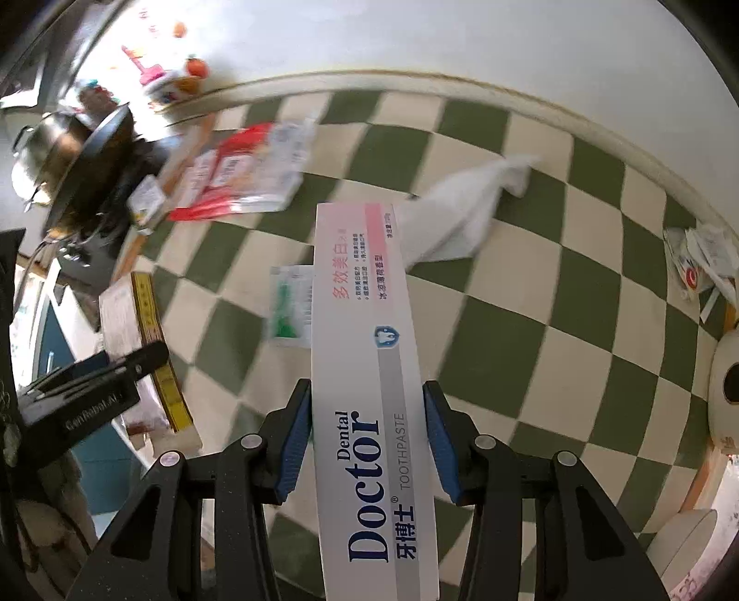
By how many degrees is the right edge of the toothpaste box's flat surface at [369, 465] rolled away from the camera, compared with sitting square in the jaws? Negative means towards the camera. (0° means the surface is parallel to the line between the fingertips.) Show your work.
Normal (right, down, forward): [0.03, -0.62, -0.78]
Line between the fingertips: [1.00, 0.00, 0.01]
Result: 1
